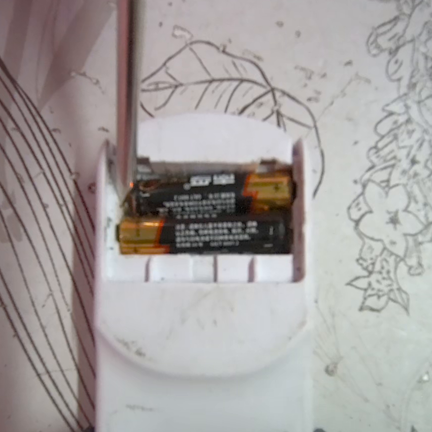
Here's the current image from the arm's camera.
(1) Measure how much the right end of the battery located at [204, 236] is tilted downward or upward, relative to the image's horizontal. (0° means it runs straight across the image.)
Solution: 0°
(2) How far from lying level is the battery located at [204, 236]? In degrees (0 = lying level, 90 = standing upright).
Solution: 1°
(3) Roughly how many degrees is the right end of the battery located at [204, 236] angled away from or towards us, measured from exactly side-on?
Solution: 3° towards us
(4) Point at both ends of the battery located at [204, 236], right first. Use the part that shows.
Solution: [291, 235] and [117, 236]
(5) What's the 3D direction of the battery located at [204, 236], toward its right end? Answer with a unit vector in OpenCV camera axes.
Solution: x=1.00, y=-0.01, z=-0.01
